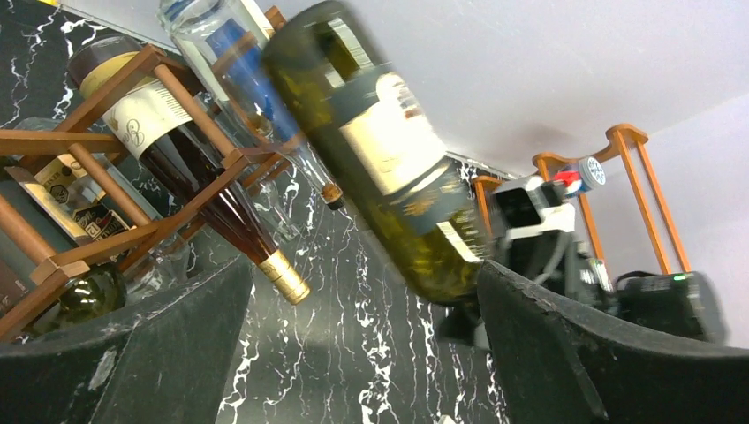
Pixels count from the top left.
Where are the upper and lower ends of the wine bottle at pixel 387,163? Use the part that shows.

298,14 and 469,302

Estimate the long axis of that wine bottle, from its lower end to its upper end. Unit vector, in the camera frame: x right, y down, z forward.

[-0.52, -0.84, -0.18]

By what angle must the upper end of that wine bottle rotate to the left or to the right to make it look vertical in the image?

Turn it 31 degrees right.

